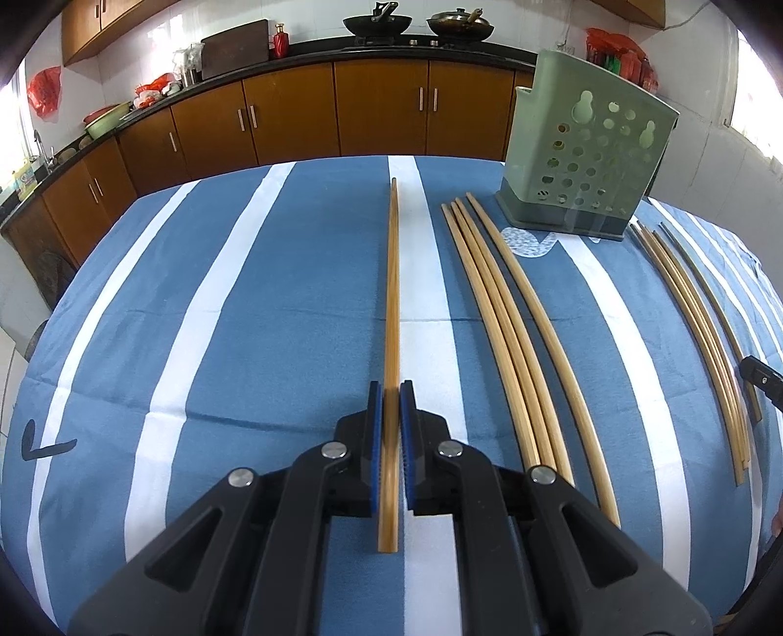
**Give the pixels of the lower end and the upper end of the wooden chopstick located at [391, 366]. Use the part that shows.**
[389, 552] and [393, 178]

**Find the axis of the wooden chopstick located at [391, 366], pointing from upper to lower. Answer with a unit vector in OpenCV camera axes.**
x=-0.01, y=0.78, z=-0.63

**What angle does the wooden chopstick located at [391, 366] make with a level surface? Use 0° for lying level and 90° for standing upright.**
1 degree.

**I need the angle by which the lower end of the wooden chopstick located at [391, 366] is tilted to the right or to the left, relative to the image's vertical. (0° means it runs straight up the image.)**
Left by 1 degree.

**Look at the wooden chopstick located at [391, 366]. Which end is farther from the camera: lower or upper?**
Upper.

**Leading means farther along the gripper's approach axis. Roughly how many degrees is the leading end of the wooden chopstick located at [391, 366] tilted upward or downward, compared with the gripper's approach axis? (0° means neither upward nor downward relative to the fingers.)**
Up by 36 degrees.

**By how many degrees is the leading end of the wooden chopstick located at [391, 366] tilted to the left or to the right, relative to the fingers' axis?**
Right by 1 degree.

